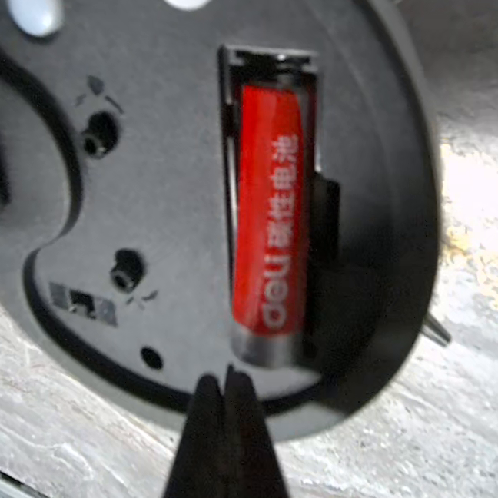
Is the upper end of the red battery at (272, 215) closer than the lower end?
yep
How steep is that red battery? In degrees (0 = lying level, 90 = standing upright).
8°
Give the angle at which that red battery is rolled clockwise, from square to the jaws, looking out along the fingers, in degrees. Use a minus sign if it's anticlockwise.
-1
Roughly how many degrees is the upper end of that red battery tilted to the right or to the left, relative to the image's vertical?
0°
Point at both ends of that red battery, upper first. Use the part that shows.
(272, 76) and (270, 367)
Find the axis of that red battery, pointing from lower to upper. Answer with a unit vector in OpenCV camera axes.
x=0.00, y=-0.89, z=-0.46
